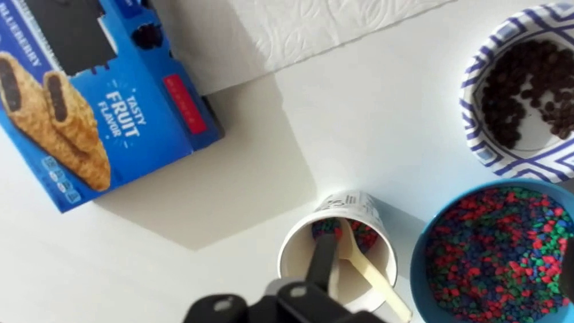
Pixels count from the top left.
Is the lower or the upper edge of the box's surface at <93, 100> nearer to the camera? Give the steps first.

Normal (right, down, forward): (-0.17, 0.24, -0.96)
Result: upper

